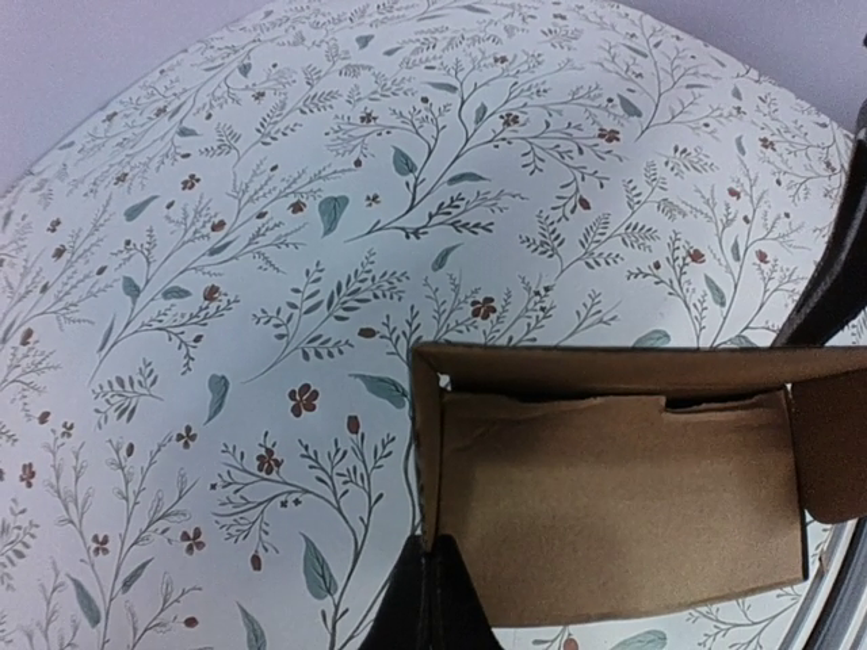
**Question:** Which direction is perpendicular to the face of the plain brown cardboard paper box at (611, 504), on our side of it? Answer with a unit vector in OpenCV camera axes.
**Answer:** x=-0.03, y=-0.43, z=-0.90

